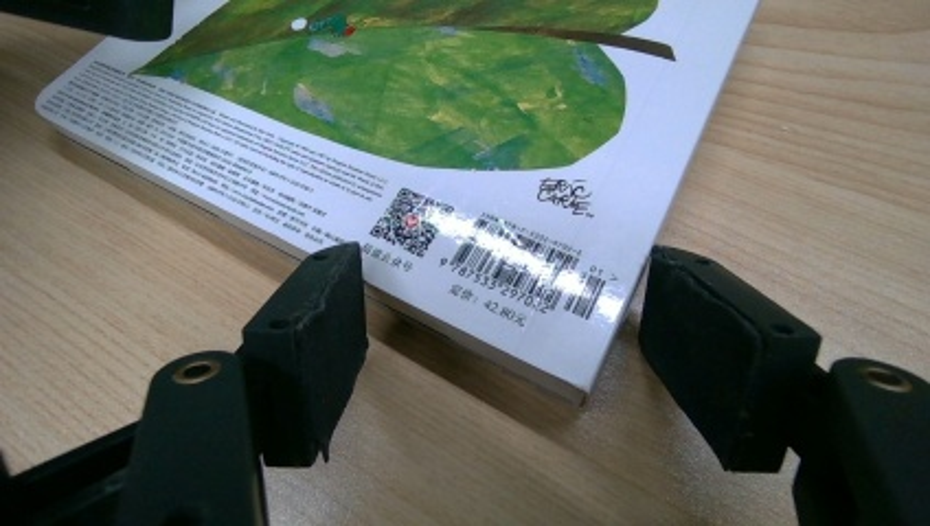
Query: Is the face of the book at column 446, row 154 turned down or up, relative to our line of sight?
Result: Up.
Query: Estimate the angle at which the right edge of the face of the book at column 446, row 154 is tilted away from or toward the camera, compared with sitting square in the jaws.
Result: 7° toward the camera.
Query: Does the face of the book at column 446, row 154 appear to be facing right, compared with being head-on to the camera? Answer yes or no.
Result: No.
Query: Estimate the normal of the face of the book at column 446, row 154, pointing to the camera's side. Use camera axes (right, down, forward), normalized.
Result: x=-0.11, y=-0.44, z=-0.89
